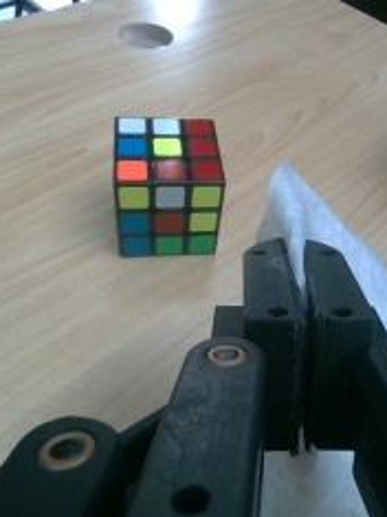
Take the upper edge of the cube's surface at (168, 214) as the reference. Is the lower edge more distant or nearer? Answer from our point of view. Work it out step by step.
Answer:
Normal (right, down, forward): (0.09, 0.76, -0.64)
Result: More distant
